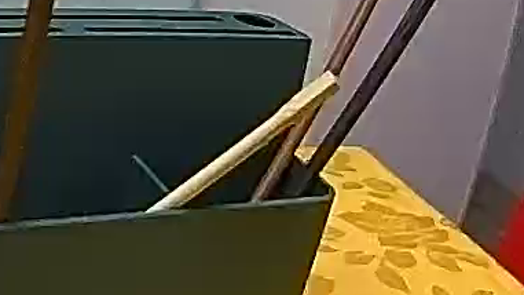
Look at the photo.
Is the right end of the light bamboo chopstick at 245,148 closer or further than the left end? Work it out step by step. Ends: right 337,77; left 151,217
Axis, left to right (right, down, forward): x=0.81, y=-0.58, z=-0.14
Result: closer
